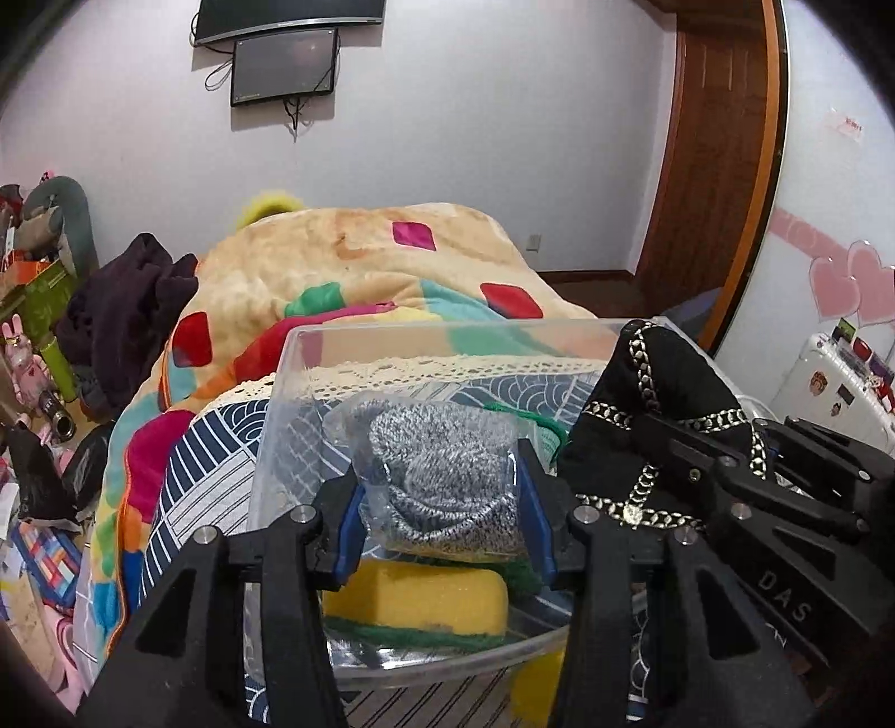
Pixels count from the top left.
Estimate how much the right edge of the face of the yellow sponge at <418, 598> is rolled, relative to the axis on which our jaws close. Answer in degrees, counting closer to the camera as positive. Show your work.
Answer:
Normal (right, down, forward): [0.01, -0.83, -0.55]
Line between the fingertips: [1.00, 0.01, 0.01]
Result: 0
